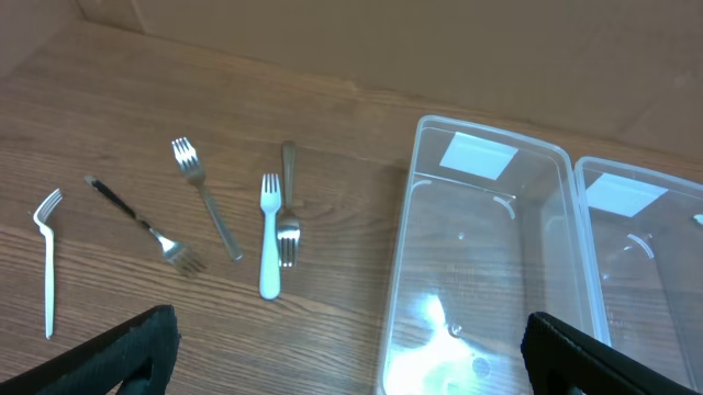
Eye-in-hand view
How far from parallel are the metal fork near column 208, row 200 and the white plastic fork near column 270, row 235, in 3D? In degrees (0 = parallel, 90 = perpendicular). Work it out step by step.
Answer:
Ends: lower column 238, row 259; upper column 177, row 138
Axis, upper to lower (right, down, forward): [0.54, 0.76, -0.37]
Other ends: upper column 270, row 173; lower column 269, row 299
Other axis, lower to upper: [-0.12, -0.83, 0.54]
Result: 27 degrees.
